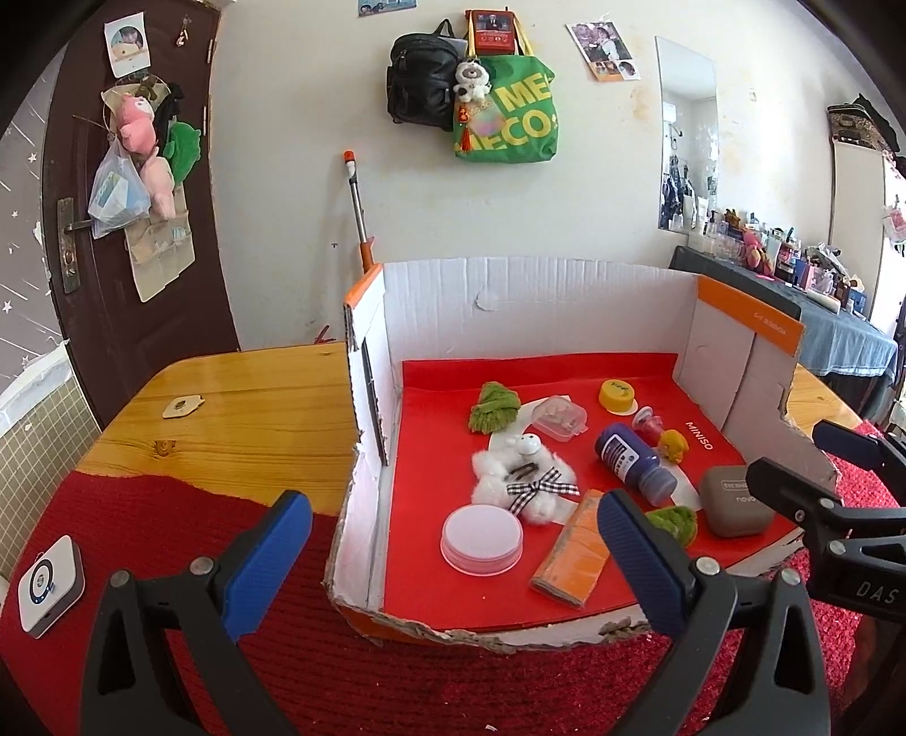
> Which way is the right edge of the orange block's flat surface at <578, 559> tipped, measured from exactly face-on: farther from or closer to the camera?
farther
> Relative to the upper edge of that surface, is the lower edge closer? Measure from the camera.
yep
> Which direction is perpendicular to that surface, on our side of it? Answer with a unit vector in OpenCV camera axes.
(0.09, -0.88, -0.46)
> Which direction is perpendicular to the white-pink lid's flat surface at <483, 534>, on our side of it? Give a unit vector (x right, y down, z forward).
(0.03, -0.90, -0.43)
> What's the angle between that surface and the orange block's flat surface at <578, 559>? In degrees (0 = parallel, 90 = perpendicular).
4 degrees
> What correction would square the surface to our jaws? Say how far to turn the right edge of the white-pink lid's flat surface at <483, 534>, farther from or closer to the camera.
turn it 1 degree closer to the camera
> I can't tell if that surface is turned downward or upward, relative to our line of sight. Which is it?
up
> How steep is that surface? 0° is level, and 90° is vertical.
4 degrees
